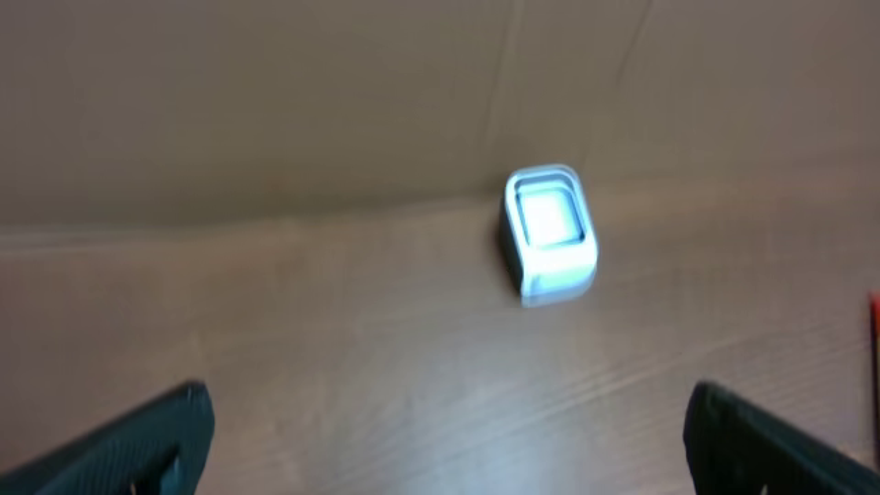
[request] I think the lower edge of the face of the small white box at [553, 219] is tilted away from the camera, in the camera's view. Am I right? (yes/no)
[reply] No
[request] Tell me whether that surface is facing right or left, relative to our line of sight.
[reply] Right
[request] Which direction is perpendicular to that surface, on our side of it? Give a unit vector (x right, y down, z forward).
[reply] (0.11, -0.27, -0.96)
